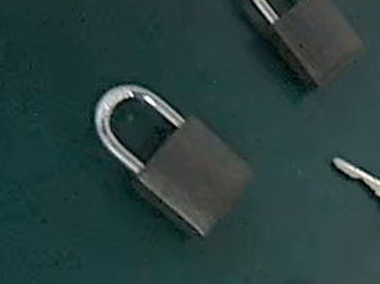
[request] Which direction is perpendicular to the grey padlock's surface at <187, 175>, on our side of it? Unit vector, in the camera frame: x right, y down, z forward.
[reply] (0.35, -0.31, -0.88)
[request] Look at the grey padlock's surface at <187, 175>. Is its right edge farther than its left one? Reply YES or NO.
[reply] YES
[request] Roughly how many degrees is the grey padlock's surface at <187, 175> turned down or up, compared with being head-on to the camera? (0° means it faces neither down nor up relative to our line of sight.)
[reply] 18 deg up
